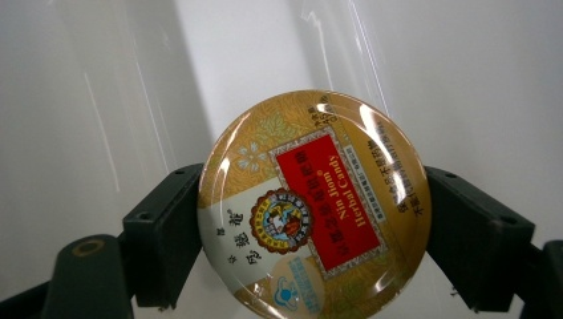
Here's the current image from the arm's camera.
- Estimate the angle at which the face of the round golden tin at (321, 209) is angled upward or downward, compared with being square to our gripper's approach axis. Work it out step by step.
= Normal (right, down, forward): x=0.02, y=-0.10, z=-0.99
Fingers: x=-0.01, y=-0.31, z=0.95
Result: 24° upward
